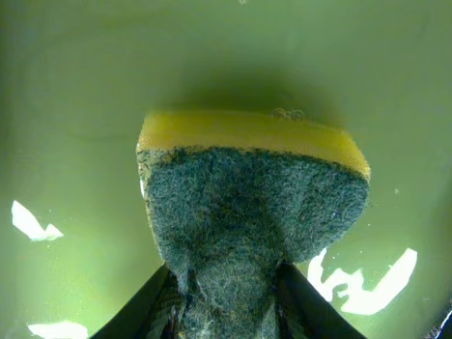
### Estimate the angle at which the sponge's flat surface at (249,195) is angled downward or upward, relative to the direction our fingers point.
upward by 2 degrees

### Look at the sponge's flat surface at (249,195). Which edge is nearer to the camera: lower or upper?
the upper edge

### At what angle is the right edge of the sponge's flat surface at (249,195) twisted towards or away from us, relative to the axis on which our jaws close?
away from us by 1 degree

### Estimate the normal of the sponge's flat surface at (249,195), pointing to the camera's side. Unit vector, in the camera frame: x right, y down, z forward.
[0.01, 0.43, -0.90]

